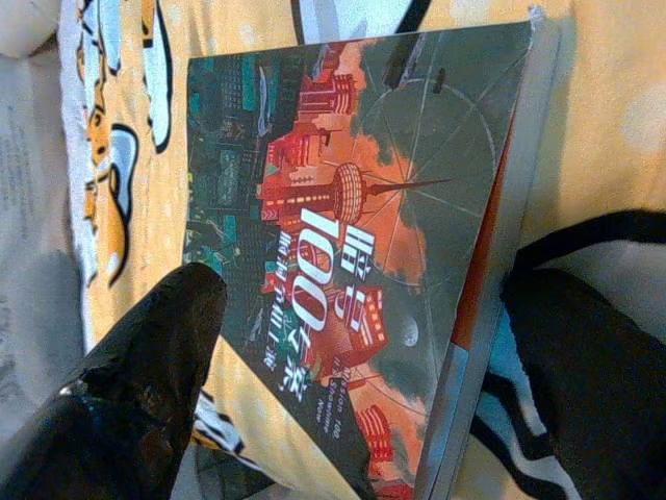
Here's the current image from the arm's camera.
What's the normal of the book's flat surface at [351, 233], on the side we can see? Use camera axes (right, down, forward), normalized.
[-0.80, 0.11, -0.59]
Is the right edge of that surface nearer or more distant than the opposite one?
nearer
